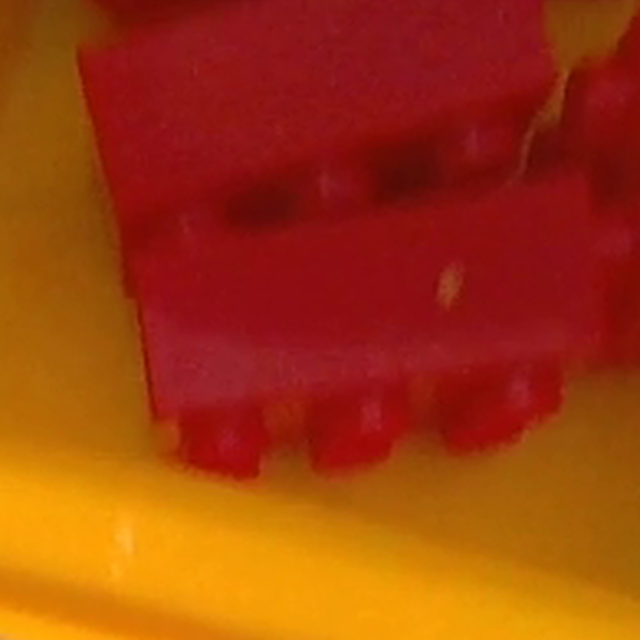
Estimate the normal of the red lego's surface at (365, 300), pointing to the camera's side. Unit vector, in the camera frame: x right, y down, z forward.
[0.09, -0.22, -0.97]
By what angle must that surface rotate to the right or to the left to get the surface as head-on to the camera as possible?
turn it left by 7 degrees
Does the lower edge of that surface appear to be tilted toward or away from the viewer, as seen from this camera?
toward
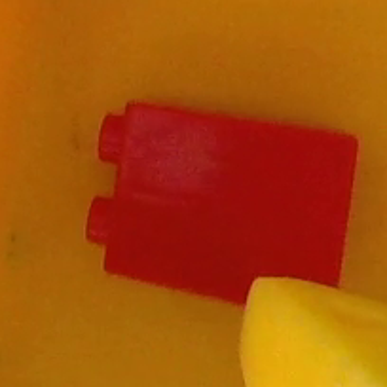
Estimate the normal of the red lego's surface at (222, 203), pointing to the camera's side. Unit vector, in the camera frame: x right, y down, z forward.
[-0.06, 0.19, -0.98]
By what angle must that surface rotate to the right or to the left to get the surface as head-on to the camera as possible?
turn it right by 2 degrees
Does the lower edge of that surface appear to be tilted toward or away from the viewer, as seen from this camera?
away
